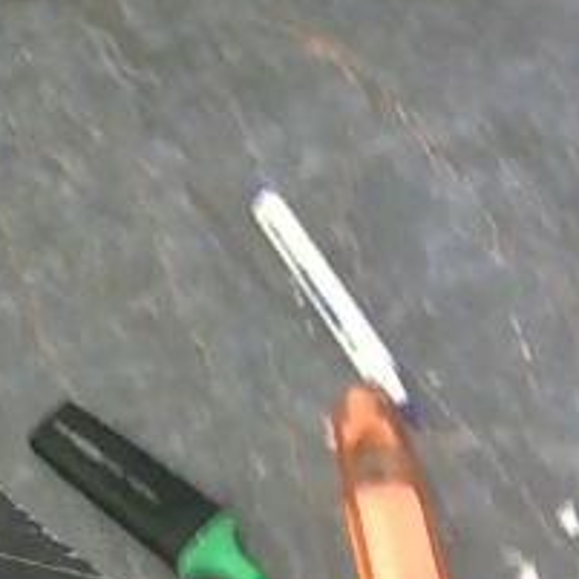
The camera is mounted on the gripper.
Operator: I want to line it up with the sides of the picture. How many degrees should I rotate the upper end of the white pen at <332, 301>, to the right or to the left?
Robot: turn it to the right by 34°
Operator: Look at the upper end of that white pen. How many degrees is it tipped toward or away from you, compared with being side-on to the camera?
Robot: away from me by 29°
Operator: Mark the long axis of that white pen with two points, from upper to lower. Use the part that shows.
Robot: <254, 189> and <412, 419>
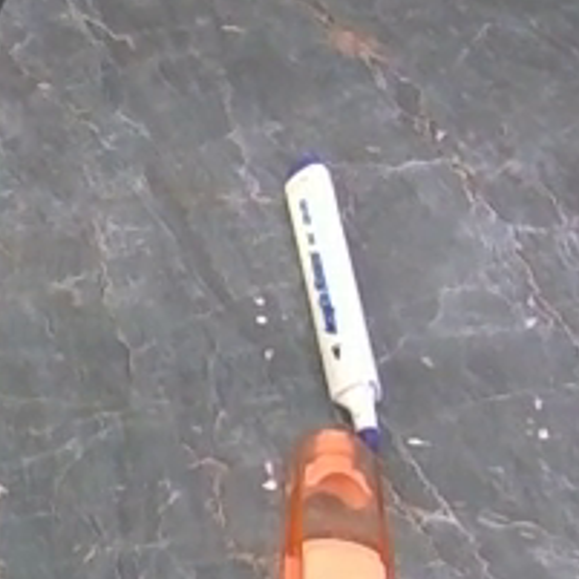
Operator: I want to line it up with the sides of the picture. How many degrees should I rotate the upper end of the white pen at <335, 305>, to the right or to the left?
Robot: turn it to the right by 13°
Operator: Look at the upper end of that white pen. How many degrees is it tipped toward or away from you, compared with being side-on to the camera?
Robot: away from me by 38°
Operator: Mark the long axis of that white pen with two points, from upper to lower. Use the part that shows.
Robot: <302, 162> and <369, 449>
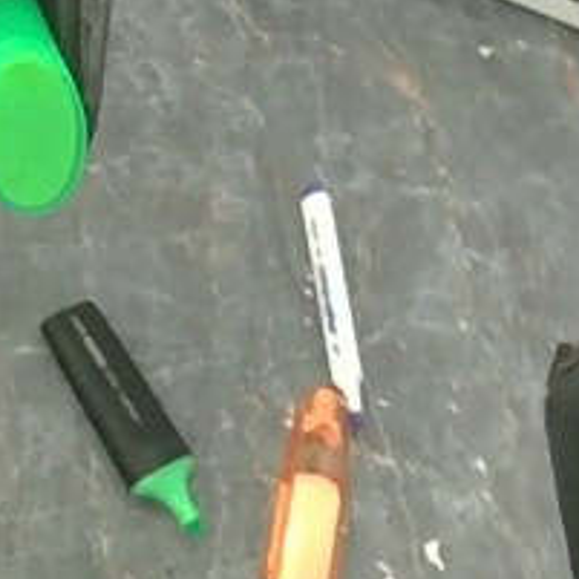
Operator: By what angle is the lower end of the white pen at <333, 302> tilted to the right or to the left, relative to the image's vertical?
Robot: to the right by 11°
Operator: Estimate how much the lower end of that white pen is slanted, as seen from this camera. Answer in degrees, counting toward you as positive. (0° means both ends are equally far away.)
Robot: 24
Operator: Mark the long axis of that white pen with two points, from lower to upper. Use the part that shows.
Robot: <356, 428> and <309, 178>
